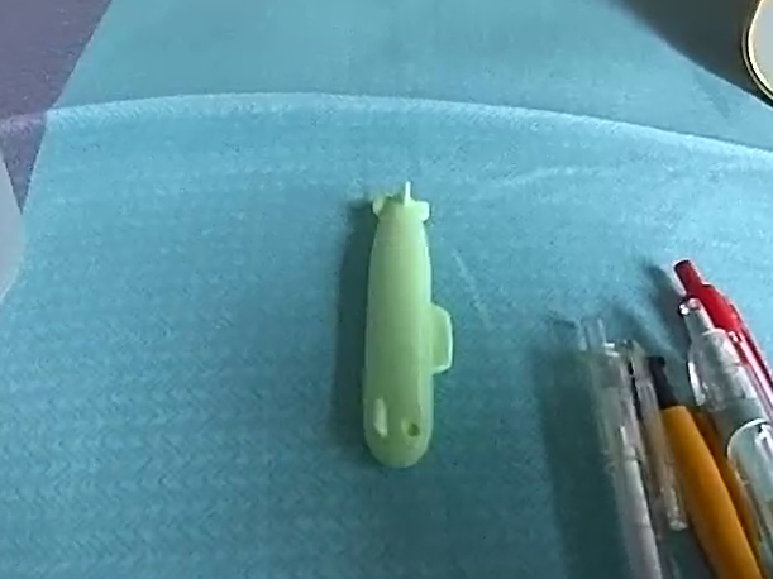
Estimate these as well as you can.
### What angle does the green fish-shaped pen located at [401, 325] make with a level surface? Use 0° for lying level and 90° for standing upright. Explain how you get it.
Ends: upper [403, 185]; lower [402, 467]
Axis, lower to upper (right, down, forward): (0.01, -0.77, 0.63)
Up: (0.09, -0.61, -0.78)
Result: 1 degree

